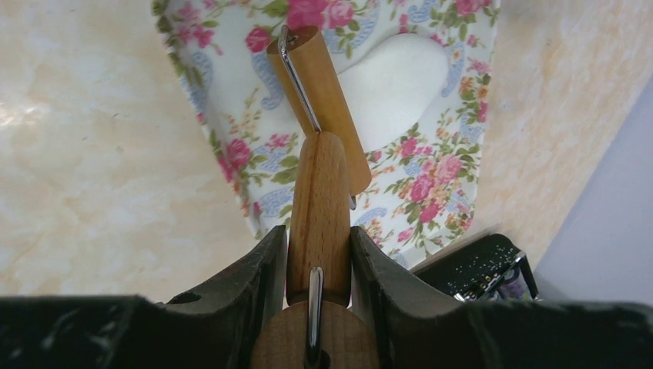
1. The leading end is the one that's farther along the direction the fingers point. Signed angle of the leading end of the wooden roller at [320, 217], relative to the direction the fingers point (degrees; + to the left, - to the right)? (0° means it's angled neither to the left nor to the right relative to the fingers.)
2
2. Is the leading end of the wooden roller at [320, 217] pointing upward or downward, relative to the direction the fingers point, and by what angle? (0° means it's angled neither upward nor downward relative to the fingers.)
4 deg downward.
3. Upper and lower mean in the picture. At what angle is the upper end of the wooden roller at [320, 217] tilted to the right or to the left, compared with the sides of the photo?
1 deg to the left.
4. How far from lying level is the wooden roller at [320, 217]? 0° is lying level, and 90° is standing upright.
61 deg.
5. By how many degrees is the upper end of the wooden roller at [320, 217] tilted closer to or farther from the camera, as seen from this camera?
41 deg farther from the camera.
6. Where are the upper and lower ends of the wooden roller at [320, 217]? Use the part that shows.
[318, 132] and [322, 306]
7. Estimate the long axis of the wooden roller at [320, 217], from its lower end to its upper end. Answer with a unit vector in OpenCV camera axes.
x=-0.03, y=-0.72, z=0.70
